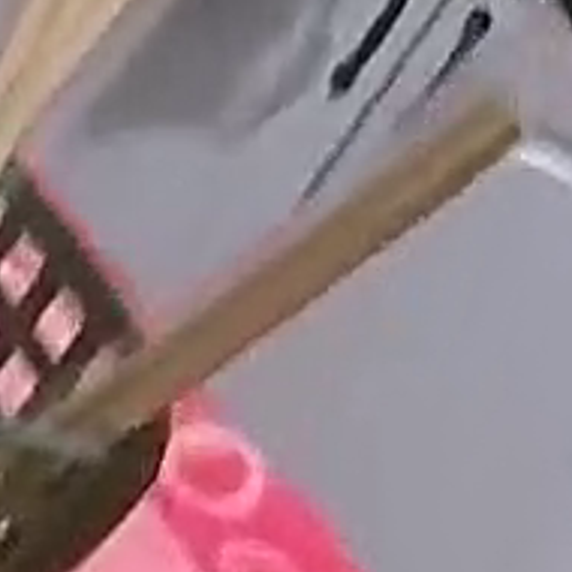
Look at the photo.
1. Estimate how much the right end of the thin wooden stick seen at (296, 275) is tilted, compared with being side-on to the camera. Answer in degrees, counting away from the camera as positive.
-16
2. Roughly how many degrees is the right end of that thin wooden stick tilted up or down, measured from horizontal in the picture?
Up by 36 degrees
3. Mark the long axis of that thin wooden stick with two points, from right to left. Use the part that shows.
(512, 110) and (72, 434)
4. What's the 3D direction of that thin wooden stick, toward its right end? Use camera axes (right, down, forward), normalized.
x=0.79, y=-0.54, z=-0.28
